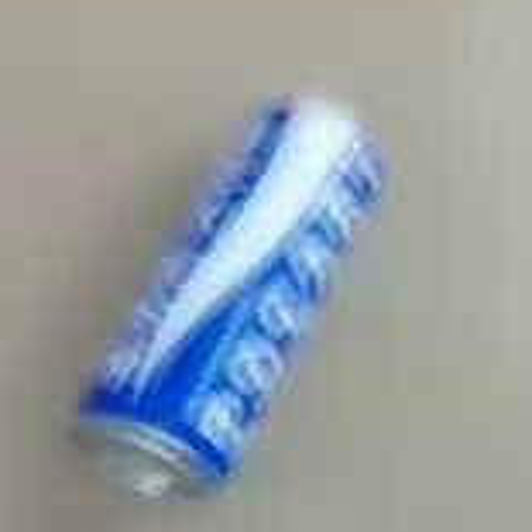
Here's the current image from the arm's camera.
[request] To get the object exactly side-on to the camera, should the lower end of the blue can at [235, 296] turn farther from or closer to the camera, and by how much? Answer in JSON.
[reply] {"turn": "farther", "degrees": 26}
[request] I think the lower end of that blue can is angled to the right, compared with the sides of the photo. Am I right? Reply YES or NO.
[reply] NO
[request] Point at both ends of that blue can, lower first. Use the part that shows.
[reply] [134, 490] and [339, 104]
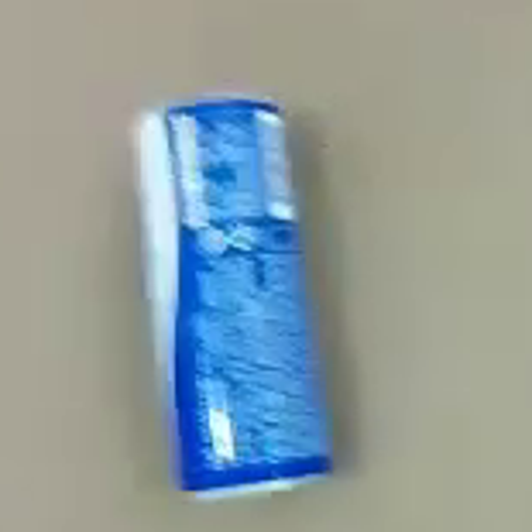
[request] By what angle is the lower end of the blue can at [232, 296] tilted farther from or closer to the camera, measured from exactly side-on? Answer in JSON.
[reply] {"direction": "closer", "degrees": 8}
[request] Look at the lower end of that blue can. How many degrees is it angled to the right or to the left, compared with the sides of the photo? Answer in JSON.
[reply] {"direction": "right", "degrees": 6}
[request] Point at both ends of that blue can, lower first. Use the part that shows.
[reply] [254, 493] and [212, 100]
